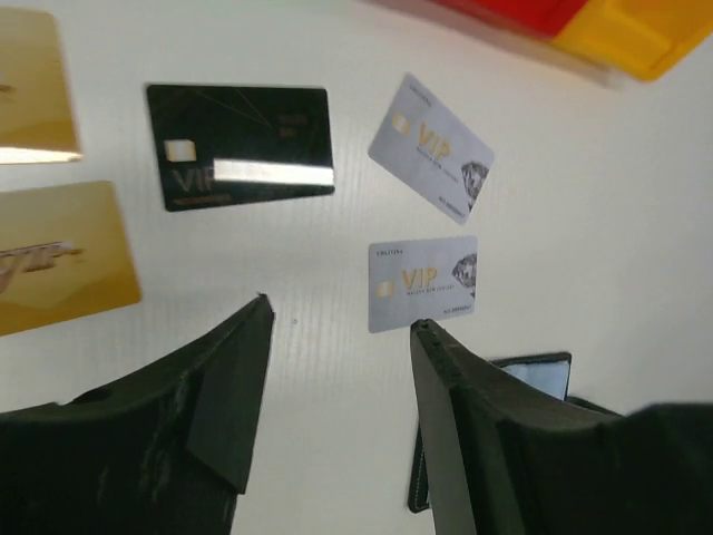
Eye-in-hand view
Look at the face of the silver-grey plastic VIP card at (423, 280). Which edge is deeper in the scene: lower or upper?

The lower edge.

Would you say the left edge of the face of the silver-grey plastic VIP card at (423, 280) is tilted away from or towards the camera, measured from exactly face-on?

Towards the camera.

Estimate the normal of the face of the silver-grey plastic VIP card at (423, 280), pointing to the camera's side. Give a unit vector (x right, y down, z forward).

x=0.51, y=0.15, z=-0.85

